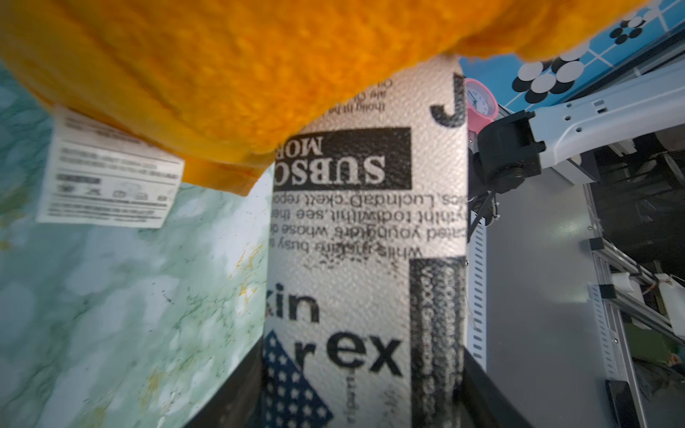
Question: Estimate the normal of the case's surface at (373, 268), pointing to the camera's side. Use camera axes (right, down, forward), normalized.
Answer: (-0.14, 0.01, -0.99)

